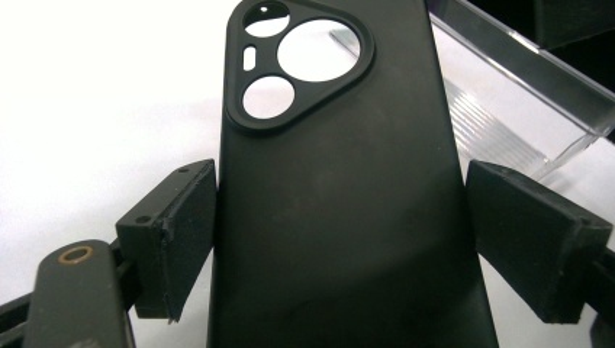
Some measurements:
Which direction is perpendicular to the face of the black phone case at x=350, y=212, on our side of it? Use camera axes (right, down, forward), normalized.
(-0.09, -0.30, -0.95)
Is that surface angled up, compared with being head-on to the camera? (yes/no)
Yes.
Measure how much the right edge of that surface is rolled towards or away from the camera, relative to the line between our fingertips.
5° towards.
